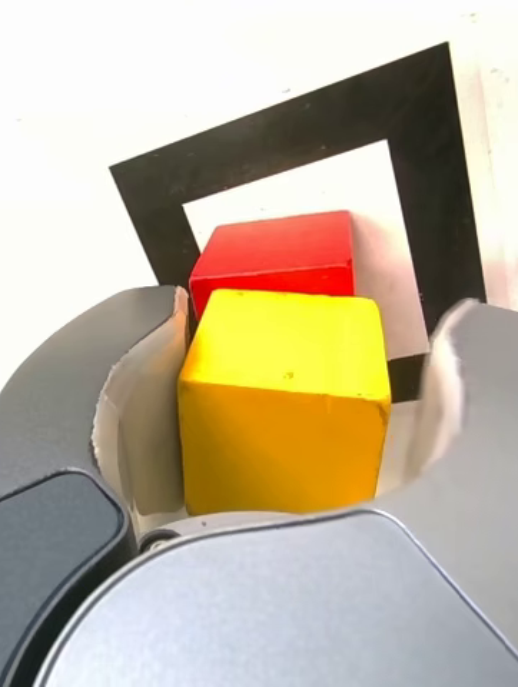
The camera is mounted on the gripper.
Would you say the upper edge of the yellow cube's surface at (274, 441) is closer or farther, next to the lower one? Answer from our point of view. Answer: closer
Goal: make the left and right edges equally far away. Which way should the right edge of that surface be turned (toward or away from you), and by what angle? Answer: turn it 6 deg away from me
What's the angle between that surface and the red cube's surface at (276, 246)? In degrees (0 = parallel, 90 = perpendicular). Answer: 85 deg
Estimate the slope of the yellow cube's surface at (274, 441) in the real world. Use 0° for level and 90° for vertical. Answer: 4 deg
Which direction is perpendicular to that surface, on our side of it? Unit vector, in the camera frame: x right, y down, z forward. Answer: [-0.10, 0.45, -0.89]
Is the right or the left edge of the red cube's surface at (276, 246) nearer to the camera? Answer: the right edge
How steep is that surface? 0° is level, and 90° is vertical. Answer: 90 deg
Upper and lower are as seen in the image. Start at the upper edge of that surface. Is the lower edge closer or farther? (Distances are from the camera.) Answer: closer
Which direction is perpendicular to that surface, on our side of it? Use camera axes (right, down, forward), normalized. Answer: [-0.13, -0.85, -0.51]
